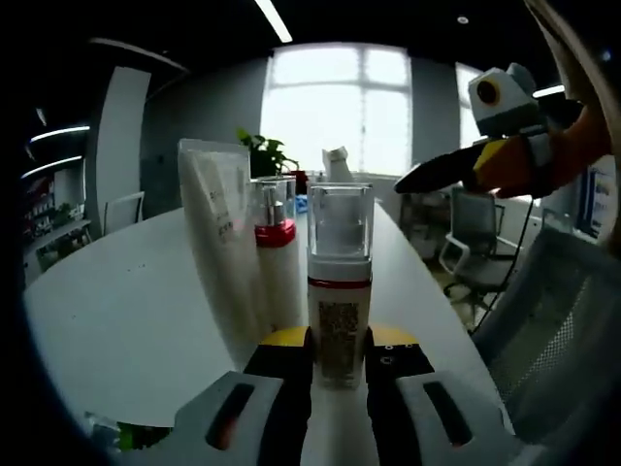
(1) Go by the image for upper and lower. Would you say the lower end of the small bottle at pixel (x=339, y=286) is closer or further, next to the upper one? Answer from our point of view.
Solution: further
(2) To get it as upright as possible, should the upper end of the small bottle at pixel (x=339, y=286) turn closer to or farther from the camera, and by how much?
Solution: turn it 9 degrees closer to the camera
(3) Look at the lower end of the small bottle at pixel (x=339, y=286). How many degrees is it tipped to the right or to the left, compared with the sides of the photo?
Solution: 1 degree right
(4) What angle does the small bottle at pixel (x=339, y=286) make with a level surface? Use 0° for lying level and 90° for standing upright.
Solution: 80 degrees
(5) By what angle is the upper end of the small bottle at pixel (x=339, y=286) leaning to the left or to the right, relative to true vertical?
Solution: 4 degrees left
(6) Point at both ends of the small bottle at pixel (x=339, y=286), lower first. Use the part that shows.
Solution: (x=340, y=388) and (x=337, y=183)
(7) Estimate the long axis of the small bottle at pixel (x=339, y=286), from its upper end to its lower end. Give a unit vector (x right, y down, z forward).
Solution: (0.04, 0.99, 0.14)
